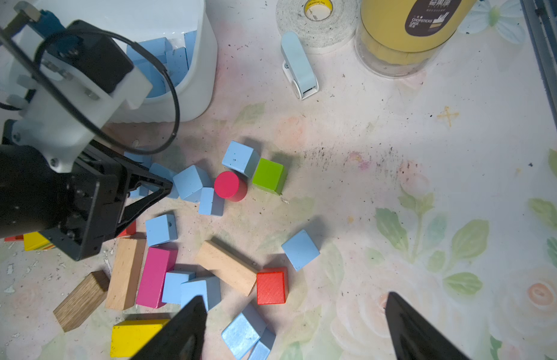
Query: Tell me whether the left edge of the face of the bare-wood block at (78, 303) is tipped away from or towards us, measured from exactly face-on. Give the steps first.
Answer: Normal (right, down, forward): x=-0.13, y=-0.22, z=-0.97
Result: away
